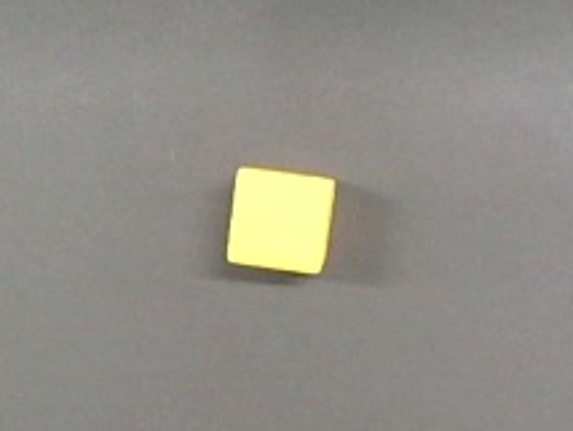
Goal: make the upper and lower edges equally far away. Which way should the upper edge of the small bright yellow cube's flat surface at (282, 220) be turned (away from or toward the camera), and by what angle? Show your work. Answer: Normal (right, down, forward): (-0.03, -0.01, -1.00)
Result: 0°
